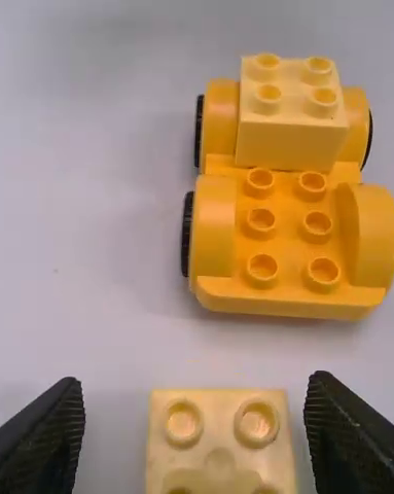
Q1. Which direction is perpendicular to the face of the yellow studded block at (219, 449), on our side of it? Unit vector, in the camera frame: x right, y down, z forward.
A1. x=0.06, y=-0.60, z=-0.80

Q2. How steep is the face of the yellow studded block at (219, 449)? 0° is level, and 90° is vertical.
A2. 4°

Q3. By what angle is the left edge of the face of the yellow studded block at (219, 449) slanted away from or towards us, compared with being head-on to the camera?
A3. 6° towards

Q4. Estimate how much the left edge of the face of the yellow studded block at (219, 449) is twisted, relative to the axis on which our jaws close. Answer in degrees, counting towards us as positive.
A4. 4

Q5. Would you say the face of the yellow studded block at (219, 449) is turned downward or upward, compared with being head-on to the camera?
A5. up

